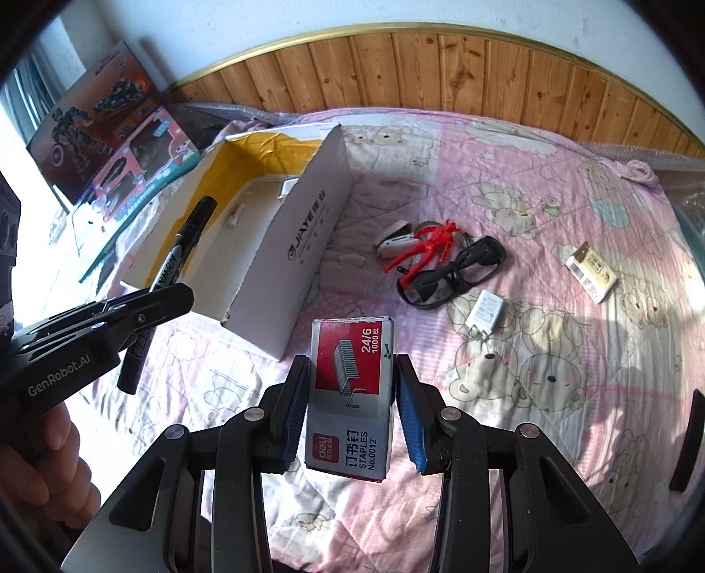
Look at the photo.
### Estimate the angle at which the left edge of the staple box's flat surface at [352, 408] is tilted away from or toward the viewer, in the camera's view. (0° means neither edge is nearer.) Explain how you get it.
Normal (right, down, forward): (-0.32, -0.27, -0.91)
Result: Away by 19°.

